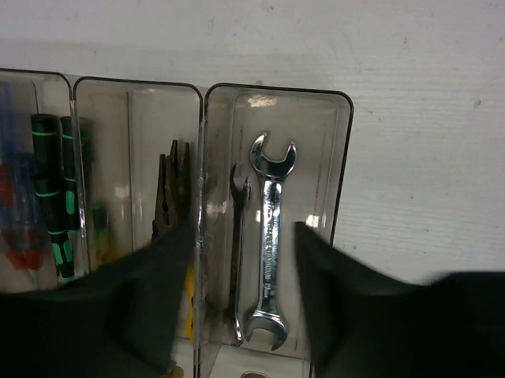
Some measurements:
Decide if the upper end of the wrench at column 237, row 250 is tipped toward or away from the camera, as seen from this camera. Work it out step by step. Ends: upper column 243, row 164; lower column 230, row 345
Axis, lower to upper (right, down, forward): x=0.08, y=-0.96, z=-0.27
Result: Toward the camera
